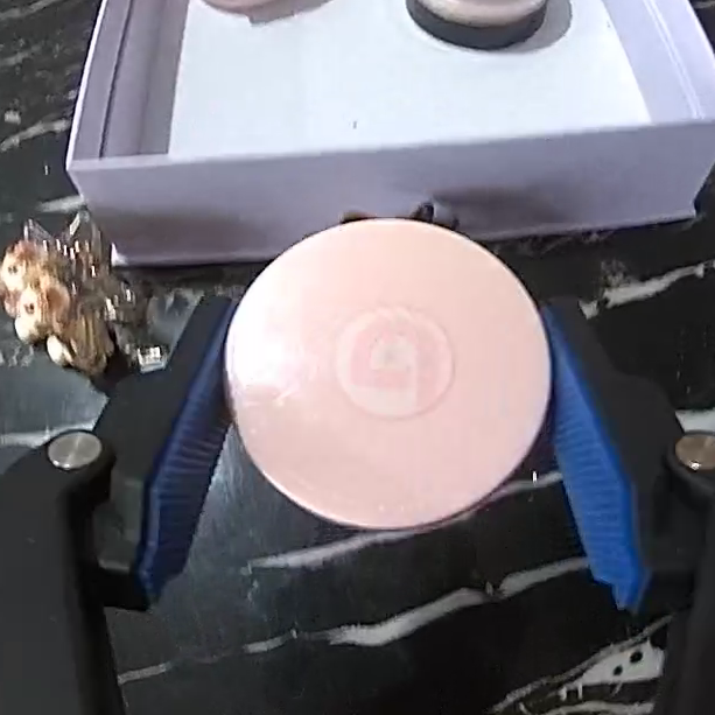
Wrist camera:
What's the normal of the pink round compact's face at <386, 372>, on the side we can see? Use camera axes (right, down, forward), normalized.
(-0.04, -0.28, -0.96)
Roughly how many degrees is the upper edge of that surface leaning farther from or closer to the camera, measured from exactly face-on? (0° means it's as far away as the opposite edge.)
farther from the camera by 15 degrees
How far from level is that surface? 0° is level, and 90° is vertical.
3 degrees
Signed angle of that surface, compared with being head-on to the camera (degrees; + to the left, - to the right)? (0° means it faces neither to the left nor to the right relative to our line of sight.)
0
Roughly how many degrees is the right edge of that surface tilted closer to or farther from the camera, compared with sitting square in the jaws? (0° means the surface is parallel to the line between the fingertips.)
closer to the camera by 1 degree
